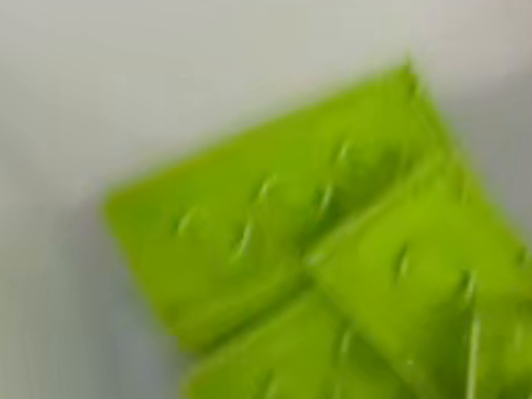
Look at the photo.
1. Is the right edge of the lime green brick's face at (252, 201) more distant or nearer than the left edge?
Nearer.
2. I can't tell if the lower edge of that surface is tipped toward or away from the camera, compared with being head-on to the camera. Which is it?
Toward.
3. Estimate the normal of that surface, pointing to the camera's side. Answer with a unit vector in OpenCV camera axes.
(-0.29, -0.48, -0.83)
